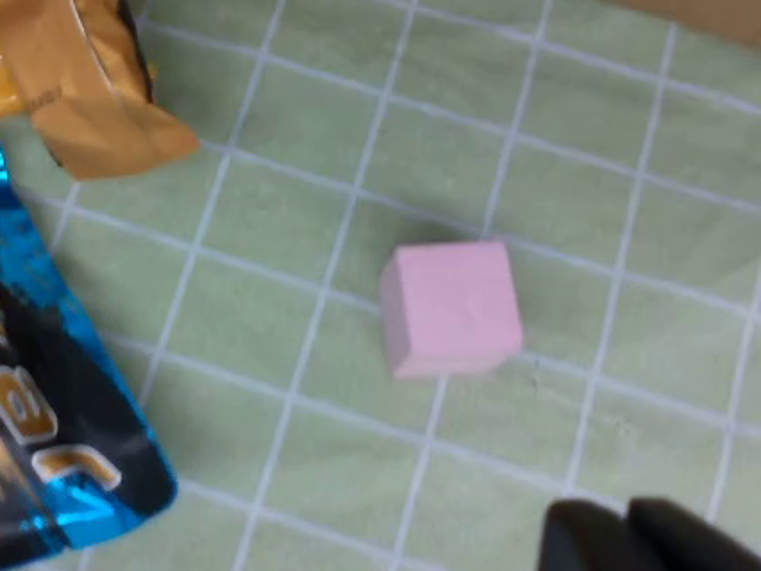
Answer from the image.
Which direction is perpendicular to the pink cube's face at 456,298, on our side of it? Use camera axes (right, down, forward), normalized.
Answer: x=0.21, y=-0.31, z=-0.93
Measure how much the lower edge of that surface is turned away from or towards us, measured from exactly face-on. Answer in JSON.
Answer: {"direction": "towards", "degrees": 18}
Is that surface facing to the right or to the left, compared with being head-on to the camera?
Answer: Right.
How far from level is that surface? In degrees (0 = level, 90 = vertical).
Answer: 1°.
